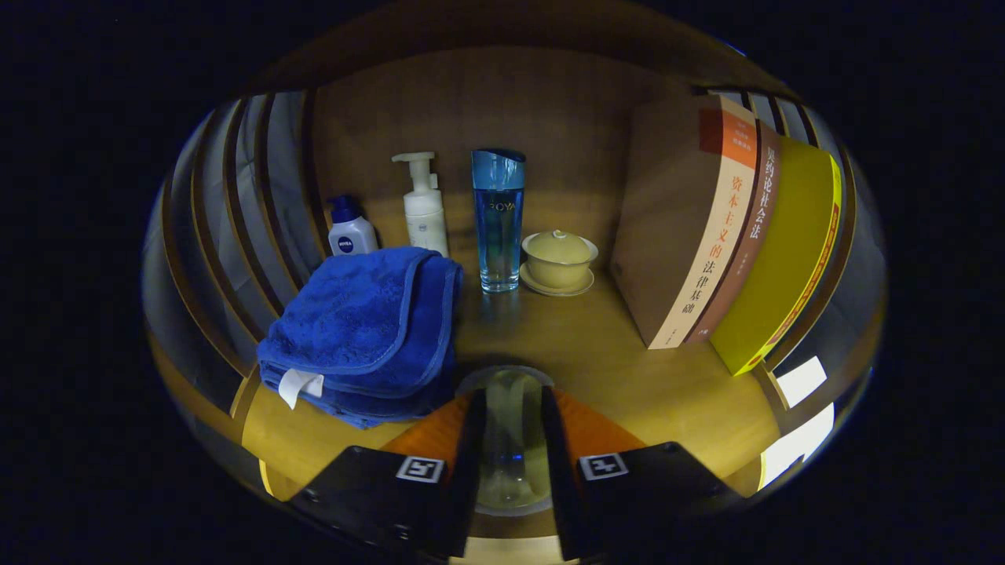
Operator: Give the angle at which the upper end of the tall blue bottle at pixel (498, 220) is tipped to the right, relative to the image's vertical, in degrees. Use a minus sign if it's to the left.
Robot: 0
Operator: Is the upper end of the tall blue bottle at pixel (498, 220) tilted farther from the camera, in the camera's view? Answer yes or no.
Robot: No
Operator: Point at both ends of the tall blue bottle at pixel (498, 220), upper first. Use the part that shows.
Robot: (498, 149) and (498, 293)
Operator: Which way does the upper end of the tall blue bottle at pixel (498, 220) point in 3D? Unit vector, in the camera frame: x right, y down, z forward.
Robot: [0.00, -0.78, -0.62]
